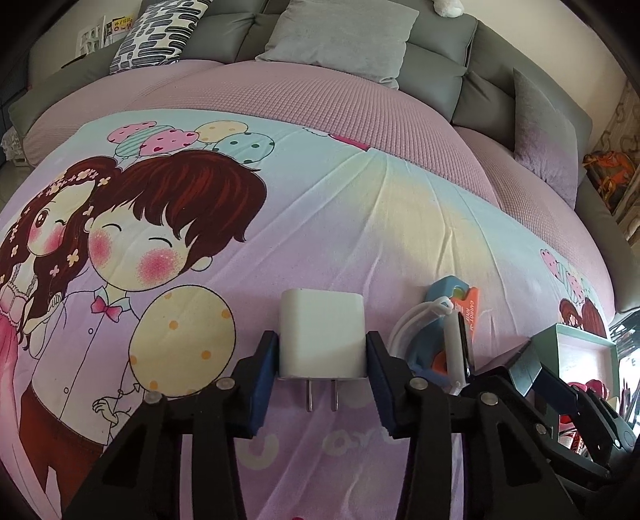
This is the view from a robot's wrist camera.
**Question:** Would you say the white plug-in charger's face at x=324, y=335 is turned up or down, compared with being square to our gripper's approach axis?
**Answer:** Up.

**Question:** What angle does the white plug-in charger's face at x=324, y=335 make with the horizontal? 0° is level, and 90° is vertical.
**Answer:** 6°.

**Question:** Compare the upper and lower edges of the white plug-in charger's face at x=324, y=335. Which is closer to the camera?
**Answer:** Lower.

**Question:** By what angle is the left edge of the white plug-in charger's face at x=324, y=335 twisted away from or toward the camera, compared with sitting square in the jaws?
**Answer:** 10° toward.

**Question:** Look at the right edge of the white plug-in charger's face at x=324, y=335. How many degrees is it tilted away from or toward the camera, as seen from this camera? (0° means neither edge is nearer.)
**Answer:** 12° away.

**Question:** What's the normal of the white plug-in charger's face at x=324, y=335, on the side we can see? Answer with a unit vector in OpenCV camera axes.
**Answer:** [0.19, -0.46, -0.87]

